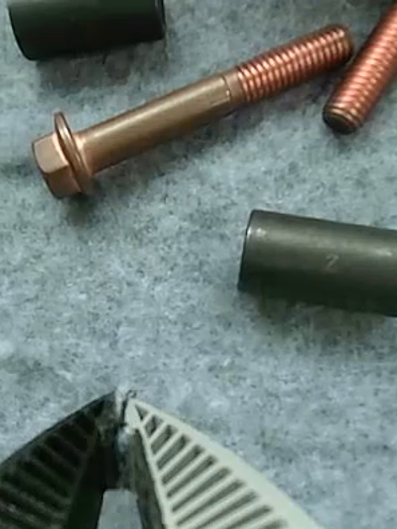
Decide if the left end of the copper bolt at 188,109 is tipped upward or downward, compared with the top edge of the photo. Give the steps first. Ends: left 41,172; right 351,39
Result: downward
